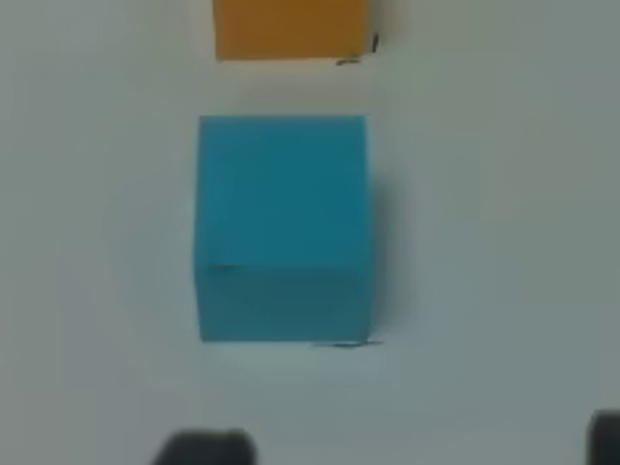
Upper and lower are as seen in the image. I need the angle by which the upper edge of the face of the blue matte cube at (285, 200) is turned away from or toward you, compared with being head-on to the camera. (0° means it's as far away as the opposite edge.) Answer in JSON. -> {"direction": "away", "degrees": 30}
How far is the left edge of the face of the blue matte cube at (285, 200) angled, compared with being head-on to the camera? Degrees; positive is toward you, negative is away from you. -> 0
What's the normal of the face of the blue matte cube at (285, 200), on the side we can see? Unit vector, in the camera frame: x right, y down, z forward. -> [0.01, -0.48, -0.88]
